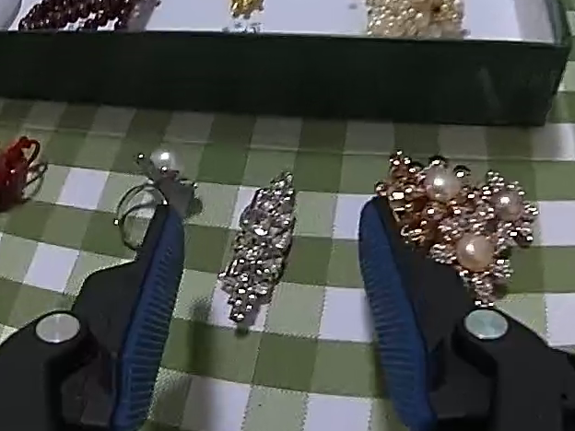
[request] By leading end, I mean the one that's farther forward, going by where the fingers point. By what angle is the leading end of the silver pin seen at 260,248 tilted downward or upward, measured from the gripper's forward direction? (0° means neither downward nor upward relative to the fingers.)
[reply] up by 40 degrees
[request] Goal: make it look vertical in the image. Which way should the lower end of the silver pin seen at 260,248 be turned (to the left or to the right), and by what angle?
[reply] turn it right by 18 degrees
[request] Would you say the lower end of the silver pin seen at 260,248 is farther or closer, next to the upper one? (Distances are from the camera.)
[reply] closer
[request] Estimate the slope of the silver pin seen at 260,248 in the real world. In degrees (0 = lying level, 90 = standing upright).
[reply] 7 degrees
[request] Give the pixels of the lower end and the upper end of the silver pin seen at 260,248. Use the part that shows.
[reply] 235,324 and 285,171
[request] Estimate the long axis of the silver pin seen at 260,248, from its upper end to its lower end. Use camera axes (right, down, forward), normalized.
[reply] (-0.27, 0.89, -0.36)
